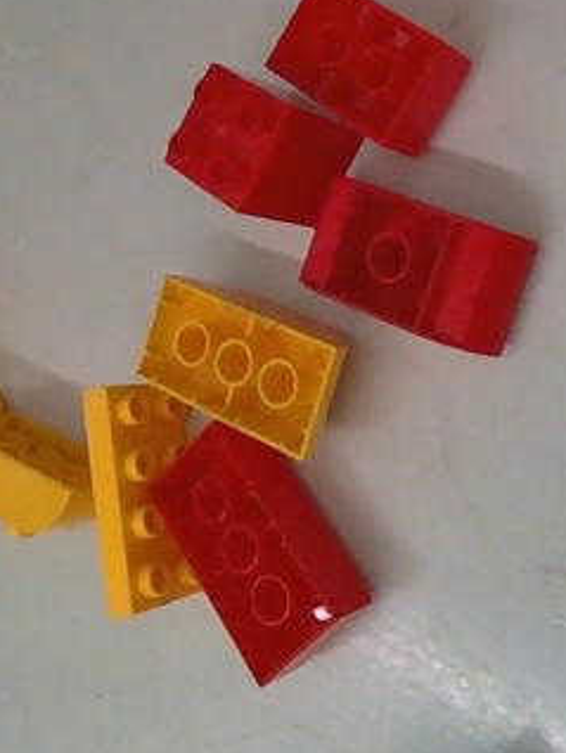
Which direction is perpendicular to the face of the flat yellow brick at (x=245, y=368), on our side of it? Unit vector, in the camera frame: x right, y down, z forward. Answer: (-0.57, -0.02, -0.82)
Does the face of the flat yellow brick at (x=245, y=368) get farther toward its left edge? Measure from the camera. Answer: yep
